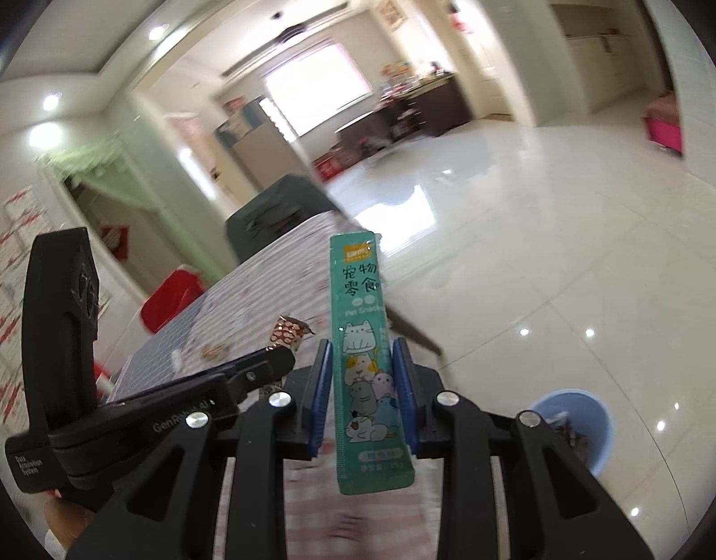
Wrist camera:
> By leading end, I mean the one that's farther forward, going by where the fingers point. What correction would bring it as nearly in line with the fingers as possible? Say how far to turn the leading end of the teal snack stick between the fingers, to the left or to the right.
turn it to the right by 5 degrees
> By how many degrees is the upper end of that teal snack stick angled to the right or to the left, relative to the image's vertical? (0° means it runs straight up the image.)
to the left by 5 degrees
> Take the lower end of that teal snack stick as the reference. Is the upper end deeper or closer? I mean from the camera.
deeper
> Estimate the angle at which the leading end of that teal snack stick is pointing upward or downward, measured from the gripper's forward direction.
upward by 34 degrees
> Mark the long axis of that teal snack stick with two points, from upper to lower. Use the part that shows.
column 352, row 232 and column 373, row 493
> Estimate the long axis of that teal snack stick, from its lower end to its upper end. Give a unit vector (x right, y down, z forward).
x=-0.06, y=-0.75, z=0.66
